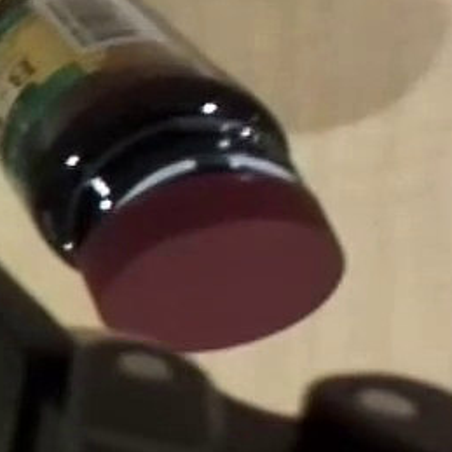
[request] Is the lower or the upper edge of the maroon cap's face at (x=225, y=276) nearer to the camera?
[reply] Upper.
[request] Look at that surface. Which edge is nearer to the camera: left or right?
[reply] Left.
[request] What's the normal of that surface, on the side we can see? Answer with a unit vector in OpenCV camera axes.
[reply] (0.31, 0.57, -0.76)
